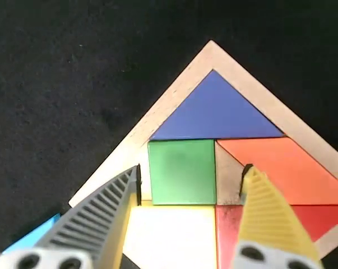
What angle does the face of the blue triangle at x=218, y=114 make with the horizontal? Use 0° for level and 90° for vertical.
3 degrees.
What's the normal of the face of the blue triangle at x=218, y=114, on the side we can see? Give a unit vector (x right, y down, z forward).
(-0.10, 0.18, -0.98)
